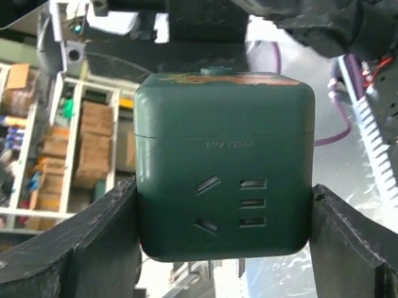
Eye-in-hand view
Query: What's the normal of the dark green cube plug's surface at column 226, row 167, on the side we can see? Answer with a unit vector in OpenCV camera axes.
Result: [0.00, 0.25, -0.97]
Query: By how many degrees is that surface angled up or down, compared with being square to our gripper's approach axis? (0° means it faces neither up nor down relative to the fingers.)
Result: up by 37 degrees
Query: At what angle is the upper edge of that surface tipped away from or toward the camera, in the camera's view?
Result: toward the camera by 17 degrees
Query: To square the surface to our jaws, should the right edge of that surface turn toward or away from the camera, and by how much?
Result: turn it toward the camera by 5 degrees
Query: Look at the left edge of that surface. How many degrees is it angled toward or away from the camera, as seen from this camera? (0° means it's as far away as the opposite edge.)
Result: toward the camera by 4 degrees
